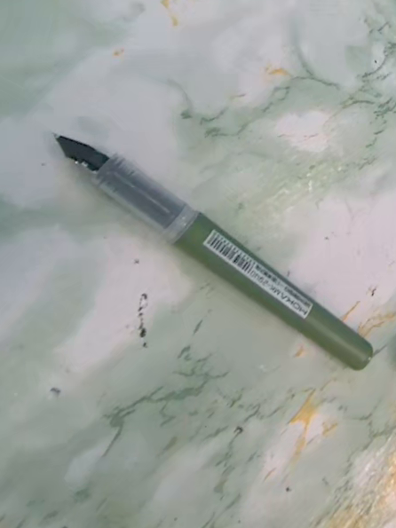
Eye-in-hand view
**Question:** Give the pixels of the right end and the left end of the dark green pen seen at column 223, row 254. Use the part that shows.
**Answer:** column 368, row 362 and column 59, row 133

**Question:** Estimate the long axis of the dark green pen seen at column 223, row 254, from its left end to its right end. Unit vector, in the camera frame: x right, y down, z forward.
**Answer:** [0.79, 0.61, 0.11]

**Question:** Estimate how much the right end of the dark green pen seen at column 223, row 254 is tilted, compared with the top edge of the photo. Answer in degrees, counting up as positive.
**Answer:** -37

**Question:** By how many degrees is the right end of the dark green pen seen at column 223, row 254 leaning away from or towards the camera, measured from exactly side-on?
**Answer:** 8 degrees away from the camera

